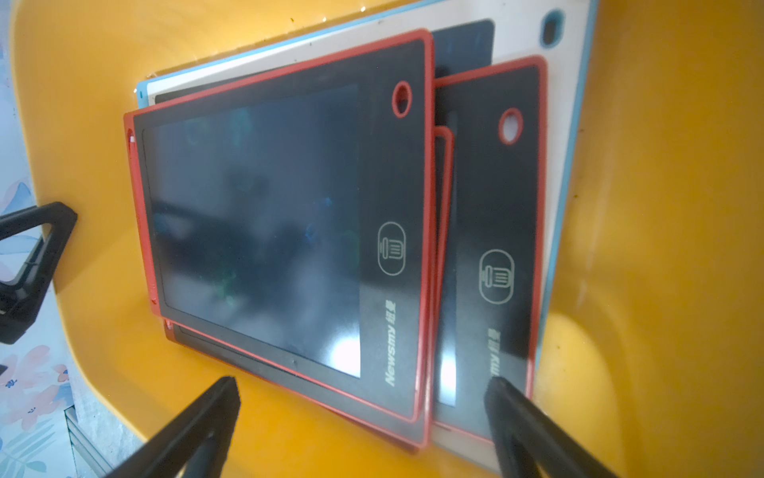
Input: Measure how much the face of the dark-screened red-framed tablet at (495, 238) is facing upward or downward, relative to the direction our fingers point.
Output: Up by 17°.
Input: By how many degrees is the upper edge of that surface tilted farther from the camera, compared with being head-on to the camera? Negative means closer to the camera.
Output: -8
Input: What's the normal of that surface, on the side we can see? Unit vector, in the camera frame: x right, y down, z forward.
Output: [-0.43, 0.14, -0.89]
